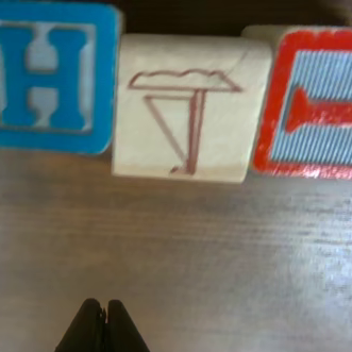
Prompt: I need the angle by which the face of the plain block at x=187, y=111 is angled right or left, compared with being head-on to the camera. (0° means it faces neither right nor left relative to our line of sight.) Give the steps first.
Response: Normal (right, down, forward): (0.10, 0.40, -0.91)
Result: 8 degrees right

